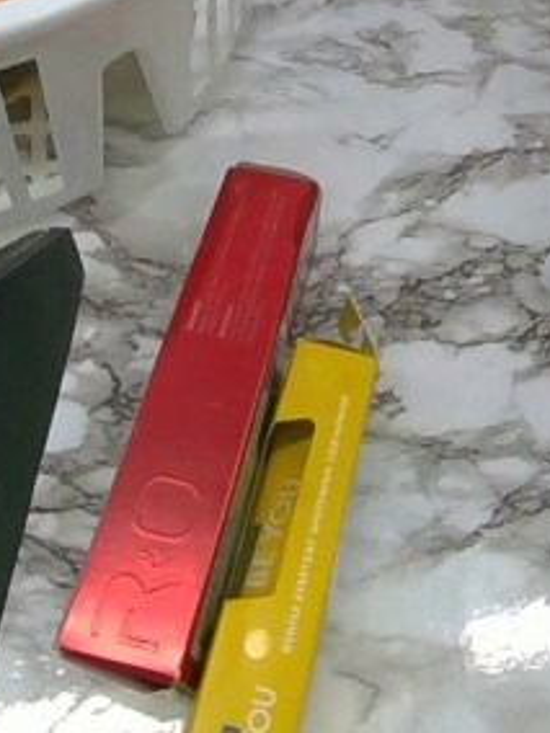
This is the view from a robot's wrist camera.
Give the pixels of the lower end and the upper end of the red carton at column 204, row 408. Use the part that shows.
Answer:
column 123, row 683 and column 275, row 168
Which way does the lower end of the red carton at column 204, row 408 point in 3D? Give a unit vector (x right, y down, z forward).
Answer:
[-0.23, 0.91, -0.34]
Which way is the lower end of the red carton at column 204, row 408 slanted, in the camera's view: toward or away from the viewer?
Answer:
Toward
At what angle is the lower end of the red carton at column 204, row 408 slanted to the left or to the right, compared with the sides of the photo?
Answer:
16 degrees left
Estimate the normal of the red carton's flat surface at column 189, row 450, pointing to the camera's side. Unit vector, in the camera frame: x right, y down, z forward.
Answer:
[0.02, -0.35, -0.94]
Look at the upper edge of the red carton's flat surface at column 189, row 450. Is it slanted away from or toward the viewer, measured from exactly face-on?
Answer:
Away
